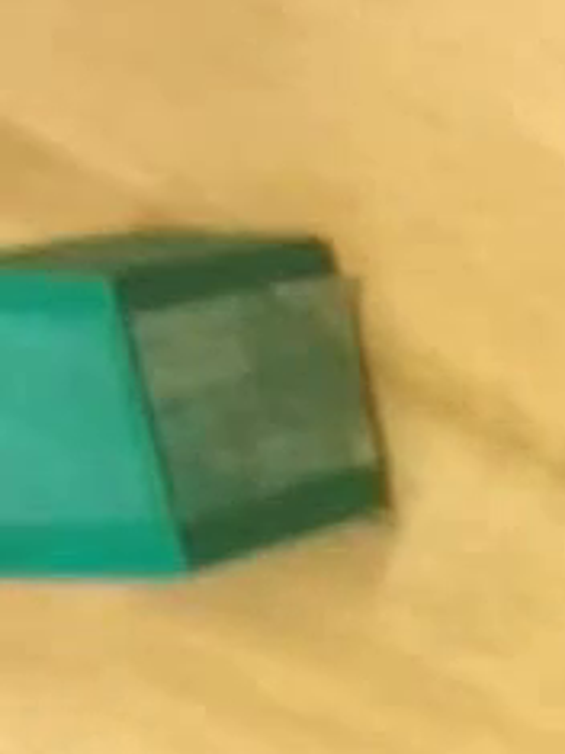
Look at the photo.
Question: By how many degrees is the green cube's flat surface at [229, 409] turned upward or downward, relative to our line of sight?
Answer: 4 degrees upward.

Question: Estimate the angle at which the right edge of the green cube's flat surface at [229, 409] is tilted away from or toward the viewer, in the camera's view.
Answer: 53 degrees away from the viewer.

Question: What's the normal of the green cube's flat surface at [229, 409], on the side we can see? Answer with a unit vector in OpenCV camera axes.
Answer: [0.81, -0.05, -0.59]

